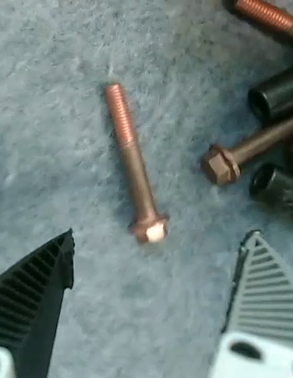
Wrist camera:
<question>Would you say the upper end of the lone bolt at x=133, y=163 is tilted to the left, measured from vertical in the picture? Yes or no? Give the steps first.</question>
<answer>Ends: upper x=112, y=83; lower x=154, y=242
Result: Yes.</answer>
